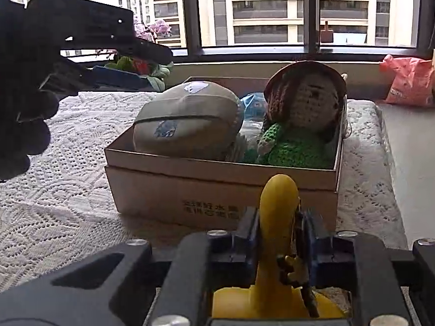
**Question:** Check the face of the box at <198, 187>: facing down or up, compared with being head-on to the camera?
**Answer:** down

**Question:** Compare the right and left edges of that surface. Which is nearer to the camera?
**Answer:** right

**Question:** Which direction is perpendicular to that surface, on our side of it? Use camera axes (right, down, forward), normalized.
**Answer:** x=-0.34, y=0.46, z=-0.82

